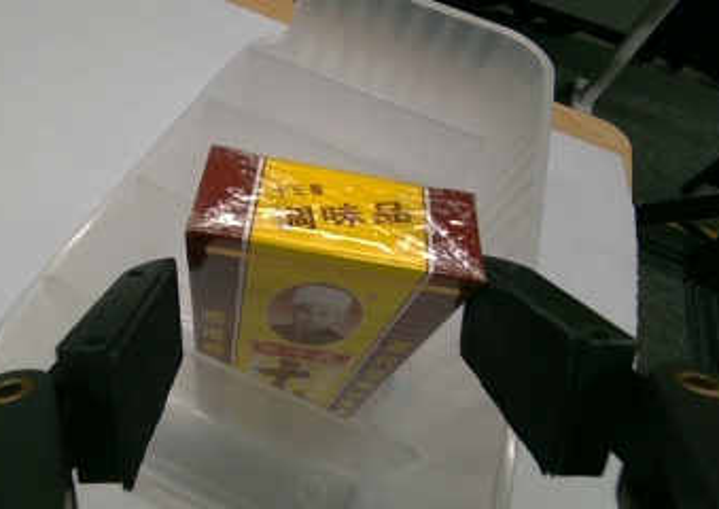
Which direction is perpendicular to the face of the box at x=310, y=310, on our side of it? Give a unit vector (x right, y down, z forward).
x=-0.01, y=0.80, z=-0.60

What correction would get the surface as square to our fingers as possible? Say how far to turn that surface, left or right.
Turn it right by 7 degrees.

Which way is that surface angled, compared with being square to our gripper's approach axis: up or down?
Down.

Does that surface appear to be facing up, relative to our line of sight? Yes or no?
No.

